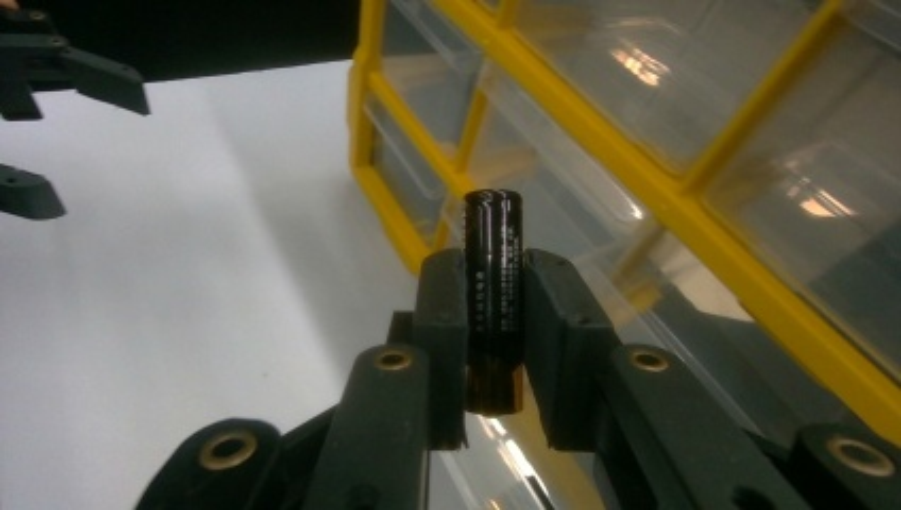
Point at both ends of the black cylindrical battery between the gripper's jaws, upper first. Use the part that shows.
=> x=493, y=189 and x=497, y=413
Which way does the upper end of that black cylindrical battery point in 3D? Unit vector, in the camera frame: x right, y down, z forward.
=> x=-0.03, y=-0.99, z=-0.14
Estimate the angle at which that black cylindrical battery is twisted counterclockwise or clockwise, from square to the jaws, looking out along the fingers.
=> counterclockwise by 2°
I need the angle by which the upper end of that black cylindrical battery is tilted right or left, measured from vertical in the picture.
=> left by 1°
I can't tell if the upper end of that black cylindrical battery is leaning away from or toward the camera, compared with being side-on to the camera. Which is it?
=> toward the camera
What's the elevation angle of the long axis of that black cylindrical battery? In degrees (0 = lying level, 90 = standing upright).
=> 44°
